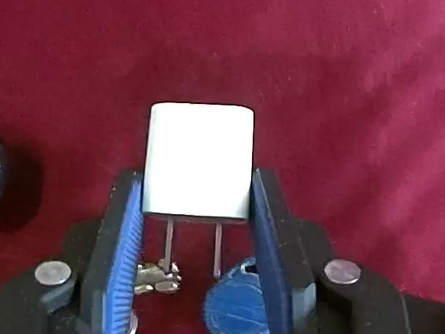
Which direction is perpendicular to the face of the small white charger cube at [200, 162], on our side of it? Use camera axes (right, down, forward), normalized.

(-0.05, -0.18, -0.98)

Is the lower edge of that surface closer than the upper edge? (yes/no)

Yes

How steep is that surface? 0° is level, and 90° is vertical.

5°

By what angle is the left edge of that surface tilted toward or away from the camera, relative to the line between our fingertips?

Away from the camera by 6°

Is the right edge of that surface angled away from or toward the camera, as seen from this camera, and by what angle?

Toward the camera by 6°

